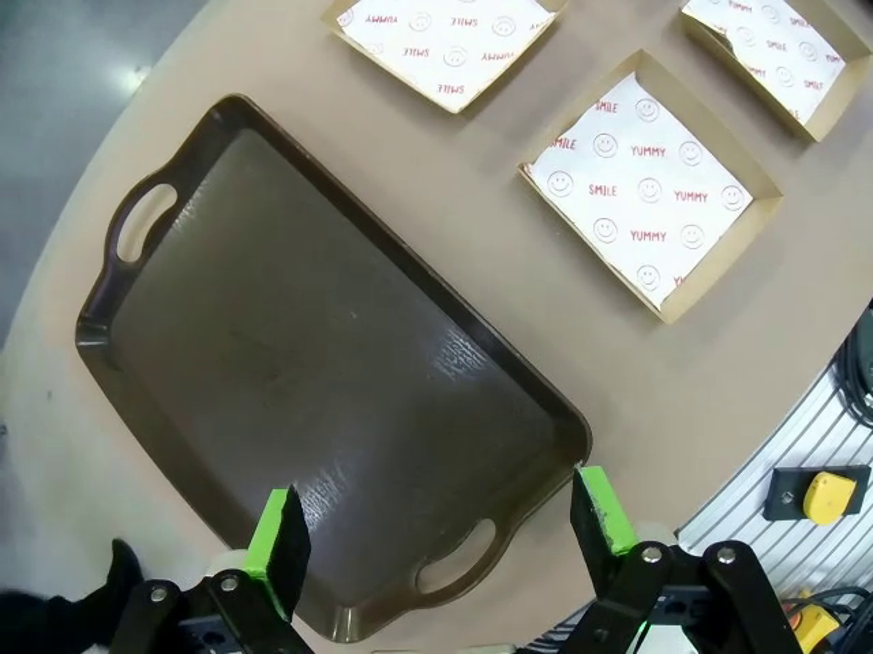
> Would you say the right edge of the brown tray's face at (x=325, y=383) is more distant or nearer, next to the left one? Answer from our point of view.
nearer
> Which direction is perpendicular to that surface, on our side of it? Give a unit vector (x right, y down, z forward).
[-0.18, 0.07, -0.98]
